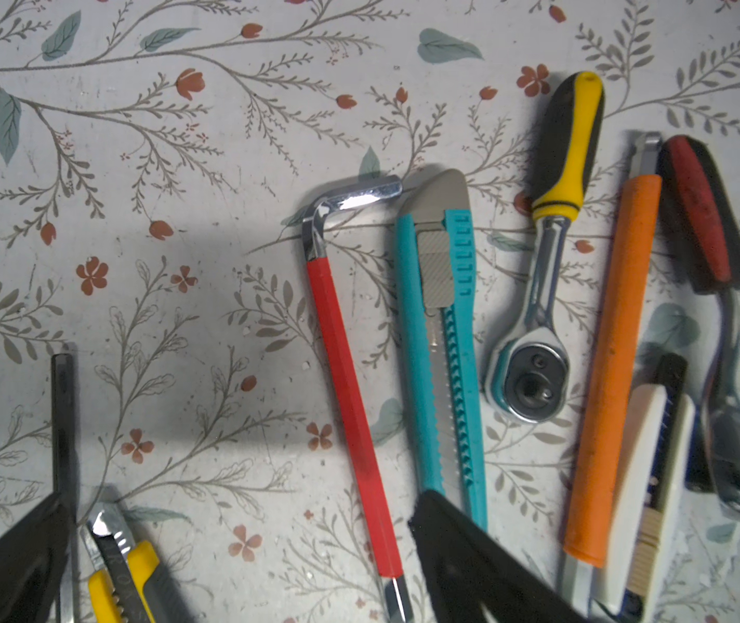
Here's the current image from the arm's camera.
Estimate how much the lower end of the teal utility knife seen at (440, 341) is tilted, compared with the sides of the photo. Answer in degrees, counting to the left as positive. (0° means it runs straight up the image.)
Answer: -4
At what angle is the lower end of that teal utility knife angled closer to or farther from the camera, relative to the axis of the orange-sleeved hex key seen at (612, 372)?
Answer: Farther by 12°
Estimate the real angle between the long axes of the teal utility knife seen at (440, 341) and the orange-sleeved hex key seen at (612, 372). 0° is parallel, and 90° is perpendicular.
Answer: 19°
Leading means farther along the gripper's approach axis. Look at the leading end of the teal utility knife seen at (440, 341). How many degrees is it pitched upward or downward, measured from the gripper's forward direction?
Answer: Up by 61°
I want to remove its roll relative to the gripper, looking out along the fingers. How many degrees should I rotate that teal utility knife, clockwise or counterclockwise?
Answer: Turn it CW by 3°
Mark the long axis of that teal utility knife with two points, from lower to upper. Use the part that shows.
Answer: (452, 522) and (429, 174)
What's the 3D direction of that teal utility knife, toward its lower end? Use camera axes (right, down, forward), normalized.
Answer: x=0.06, y=1.00, z=-0.03
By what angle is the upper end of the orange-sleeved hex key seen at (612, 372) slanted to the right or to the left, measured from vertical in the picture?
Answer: Right by 9°
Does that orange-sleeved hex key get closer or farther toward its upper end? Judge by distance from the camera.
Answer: Farther
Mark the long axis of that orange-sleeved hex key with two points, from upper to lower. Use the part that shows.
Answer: (650, 132) and (574, 609)
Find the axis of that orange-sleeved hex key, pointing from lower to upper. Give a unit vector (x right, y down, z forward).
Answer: x=0.22, y=-0.95, z=0.20
